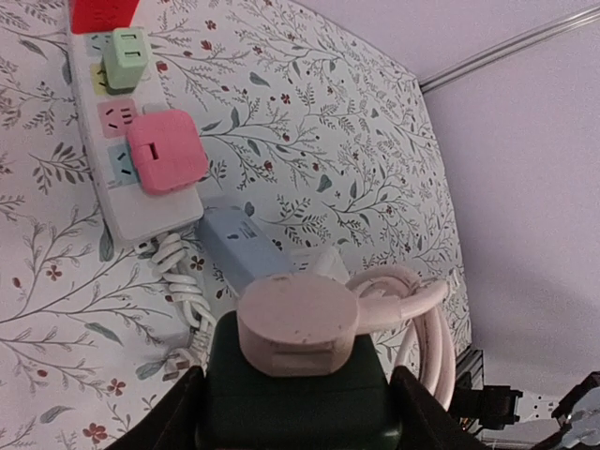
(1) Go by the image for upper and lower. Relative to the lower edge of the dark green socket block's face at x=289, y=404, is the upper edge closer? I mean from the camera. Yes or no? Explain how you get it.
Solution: Normal (right, down, forward): [0.05, -0.81, -0.59]
Result: No.
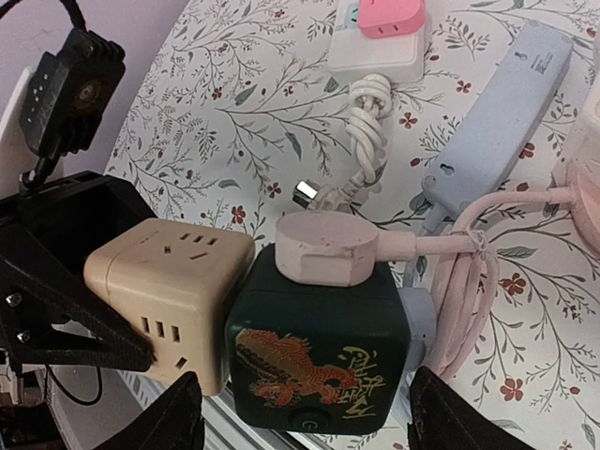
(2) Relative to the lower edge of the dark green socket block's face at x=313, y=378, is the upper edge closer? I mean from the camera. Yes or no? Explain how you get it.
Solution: Normal (right, down, forward): [-0.08, 0.30, -0.95]
Result: Yes.
